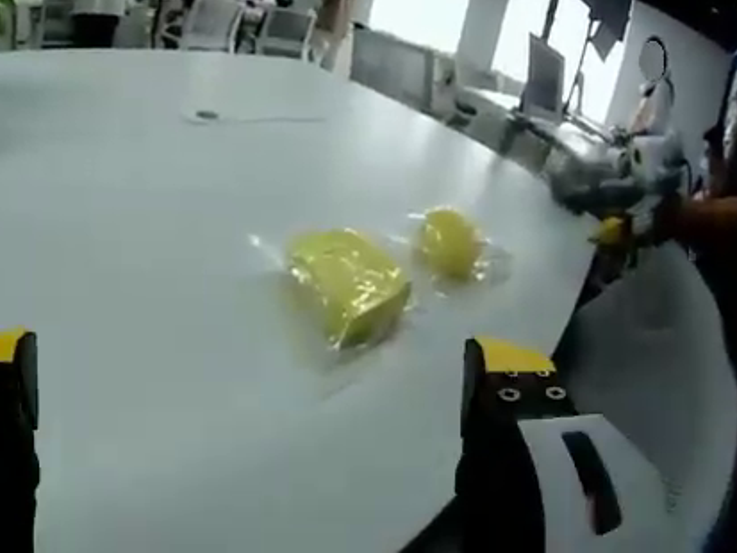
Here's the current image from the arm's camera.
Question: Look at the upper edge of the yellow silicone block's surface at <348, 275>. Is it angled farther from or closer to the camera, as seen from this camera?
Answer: Farther.

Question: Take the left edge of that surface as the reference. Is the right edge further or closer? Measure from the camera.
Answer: Further.

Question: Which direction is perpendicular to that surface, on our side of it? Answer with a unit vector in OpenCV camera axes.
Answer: (0.33, -0.70, -0.63)

